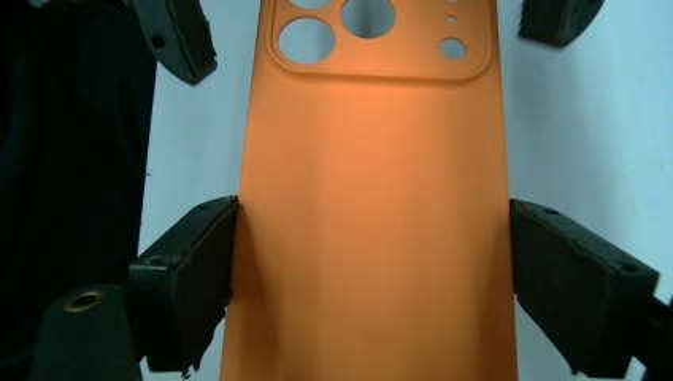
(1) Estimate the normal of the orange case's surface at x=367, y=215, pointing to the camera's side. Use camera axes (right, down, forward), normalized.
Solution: [-0.02, -0.19, -0.98]
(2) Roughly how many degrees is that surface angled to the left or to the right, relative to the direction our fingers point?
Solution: left by 2°
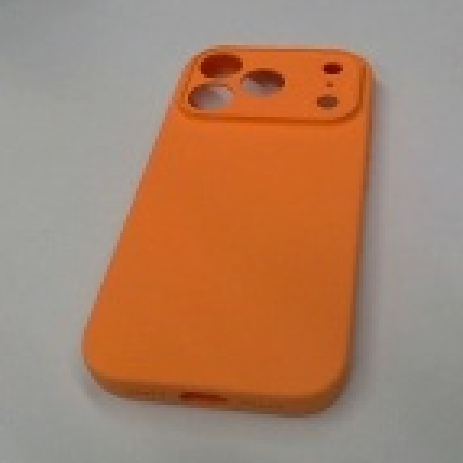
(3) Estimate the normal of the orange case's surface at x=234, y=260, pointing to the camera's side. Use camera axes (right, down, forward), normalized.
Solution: [-0.12, -0.65, -0.75]
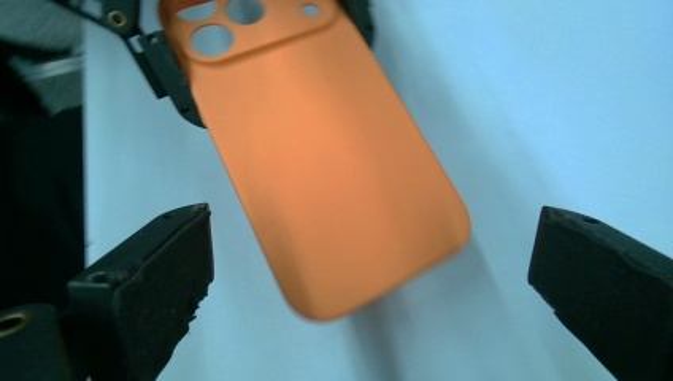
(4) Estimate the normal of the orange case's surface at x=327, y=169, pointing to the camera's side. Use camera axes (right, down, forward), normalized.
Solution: [0.08, -0.31, -0.95]
